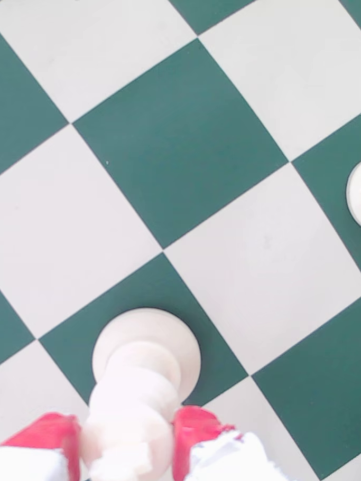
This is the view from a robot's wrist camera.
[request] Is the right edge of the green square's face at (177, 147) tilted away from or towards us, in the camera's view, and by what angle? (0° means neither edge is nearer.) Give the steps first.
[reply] Normal (right, down, forward): (0.03, 0.08, -1.00)
Result: 2 deg away
